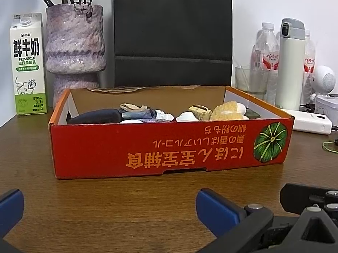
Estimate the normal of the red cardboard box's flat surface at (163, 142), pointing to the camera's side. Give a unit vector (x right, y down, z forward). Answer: [0.25, 0.38, -0.89]
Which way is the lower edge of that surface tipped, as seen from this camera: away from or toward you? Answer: Away
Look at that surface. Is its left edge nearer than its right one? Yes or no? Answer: Yes
